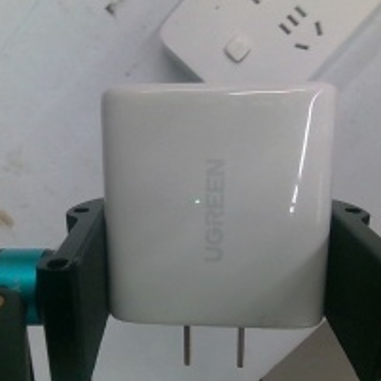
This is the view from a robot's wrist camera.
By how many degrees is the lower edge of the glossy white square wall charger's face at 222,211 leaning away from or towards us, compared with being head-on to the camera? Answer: 10° away from us
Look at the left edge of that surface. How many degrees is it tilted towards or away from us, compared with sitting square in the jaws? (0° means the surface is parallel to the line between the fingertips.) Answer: 1° away from us
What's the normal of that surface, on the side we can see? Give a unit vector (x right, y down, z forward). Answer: (0.02, 0.12, -0.99)
